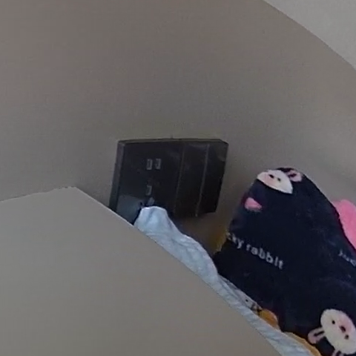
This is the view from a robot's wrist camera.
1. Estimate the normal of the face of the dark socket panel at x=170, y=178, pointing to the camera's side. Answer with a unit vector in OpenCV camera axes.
(0.74, 0.37, -0.56)
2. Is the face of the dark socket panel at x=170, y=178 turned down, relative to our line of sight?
yes
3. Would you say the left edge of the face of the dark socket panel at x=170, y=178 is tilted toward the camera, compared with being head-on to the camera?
yes
